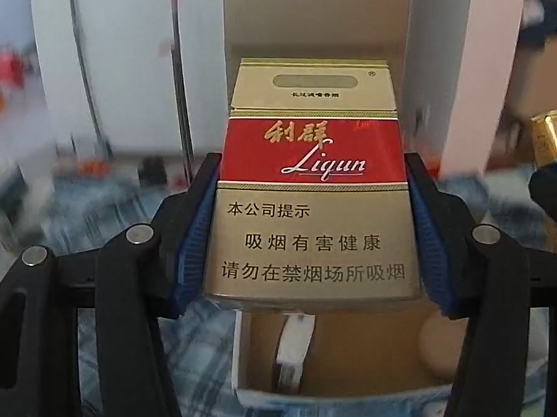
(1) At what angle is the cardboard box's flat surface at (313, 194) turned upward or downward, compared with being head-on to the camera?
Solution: Up by 24 degrees.
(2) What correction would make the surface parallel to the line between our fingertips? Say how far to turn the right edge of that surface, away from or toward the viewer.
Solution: Turn it away from the viewer by 1 degree.
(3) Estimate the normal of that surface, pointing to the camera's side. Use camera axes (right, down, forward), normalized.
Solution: x=-0.08, y=-0.37, z=-0.92
